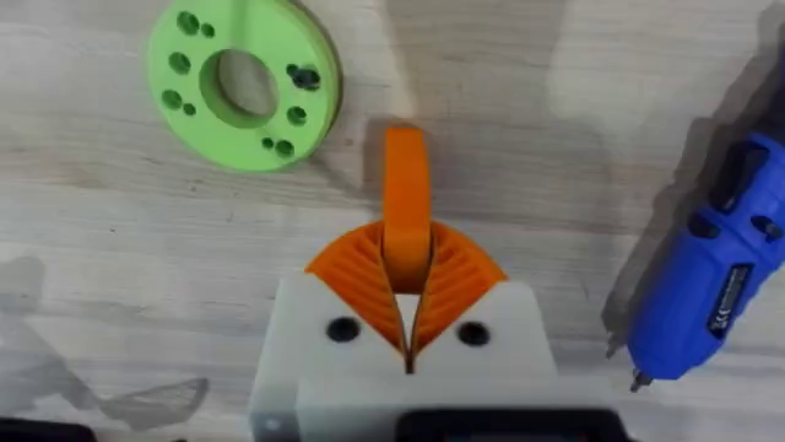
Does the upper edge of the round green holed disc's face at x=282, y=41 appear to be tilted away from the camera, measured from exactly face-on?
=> No.
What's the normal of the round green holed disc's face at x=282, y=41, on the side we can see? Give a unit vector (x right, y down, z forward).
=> x=-0.06, y=0.52, z=-0.85
